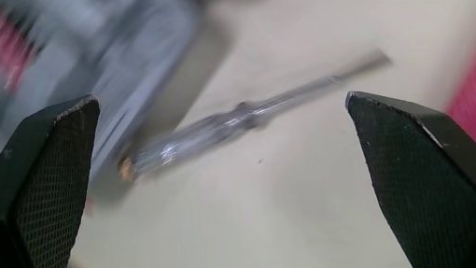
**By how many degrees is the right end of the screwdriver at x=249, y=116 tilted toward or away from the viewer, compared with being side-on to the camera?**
7 degrees toward the viewer

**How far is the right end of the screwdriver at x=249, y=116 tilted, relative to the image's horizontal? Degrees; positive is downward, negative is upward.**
-23

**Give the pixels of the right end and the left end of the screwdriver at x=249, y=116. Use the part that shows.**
x=388, y=57 and x=118, y=170

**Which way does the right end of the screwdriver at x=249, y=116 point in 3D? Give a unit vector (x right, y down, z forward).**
[0.91, -0.38, -0.15]

